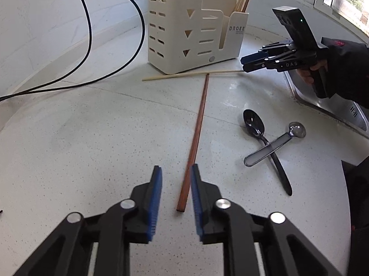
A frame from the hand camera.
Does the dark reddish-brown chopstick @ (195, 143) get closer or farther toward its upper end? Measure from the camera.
farther

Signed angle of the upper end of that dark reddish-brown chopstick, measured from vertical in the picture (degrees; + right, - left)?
12

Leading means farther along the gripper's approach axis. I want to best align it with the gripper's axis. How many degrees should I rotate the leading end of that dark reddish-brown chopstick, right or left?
turn it 15° left

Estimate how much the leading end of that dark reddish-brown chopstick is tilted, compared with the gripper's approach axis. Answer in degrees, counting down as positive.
-31

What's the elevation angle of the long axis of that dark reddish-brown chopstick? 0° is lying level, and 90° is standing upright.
0°

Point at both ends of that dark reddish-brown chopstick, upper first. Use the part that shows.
(208, 73) and (179, 211)

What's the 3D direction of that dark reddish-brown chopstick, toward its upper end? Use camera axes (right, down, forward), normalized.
[0.19, -0.74, 0.64]

